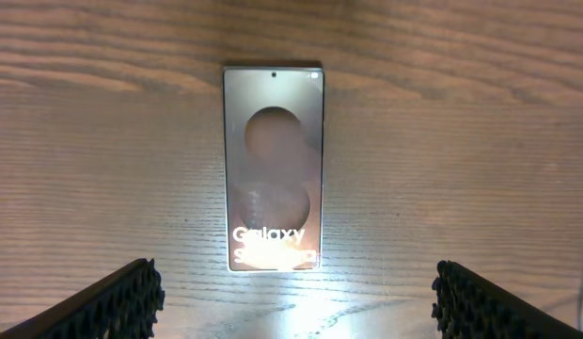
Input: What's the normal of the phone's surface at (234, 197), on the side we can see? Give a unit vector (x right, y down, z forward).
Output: (0.04, 0.17, -0.98)
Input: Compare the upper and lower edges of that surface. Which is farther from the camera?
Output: The lower edge.
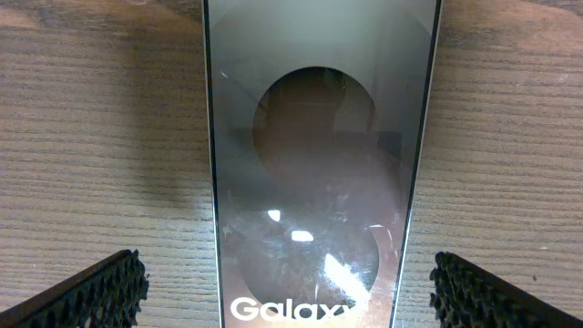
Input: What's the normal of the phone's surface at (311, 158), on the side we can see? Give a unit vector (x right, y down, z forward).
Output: (0.00, 0.27, -0.96)
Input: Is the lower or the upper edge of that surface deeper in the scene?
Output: The lower edge.
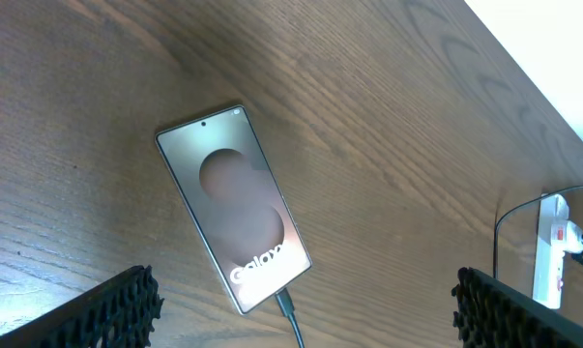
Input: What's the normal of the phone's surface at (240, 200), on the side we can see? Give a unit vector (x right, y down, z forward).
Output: (0.43, 0.00, -0.90)
